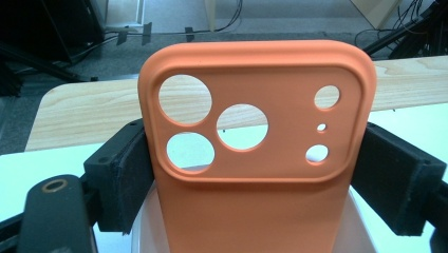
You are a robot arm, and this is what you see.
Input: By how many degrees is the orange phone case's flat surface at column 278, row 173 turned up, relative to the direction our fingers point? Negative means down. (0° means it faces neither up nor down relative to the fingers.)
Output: -7
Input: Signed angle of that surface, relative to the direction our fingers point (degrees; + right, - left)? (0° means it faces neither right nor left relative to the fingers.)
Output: -1
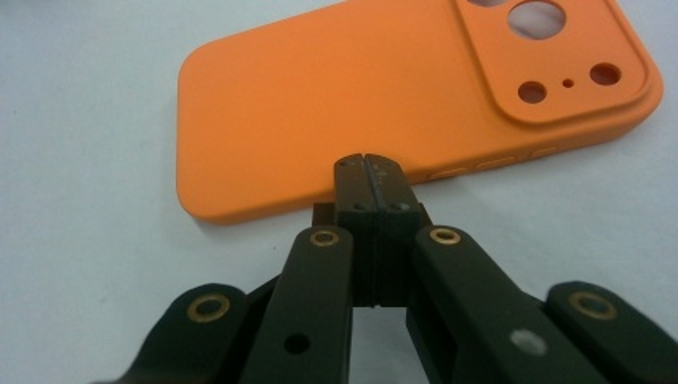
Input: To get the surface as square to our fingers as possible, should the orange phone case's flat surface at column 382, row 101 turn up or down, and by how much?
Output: turn it 37 degrees down
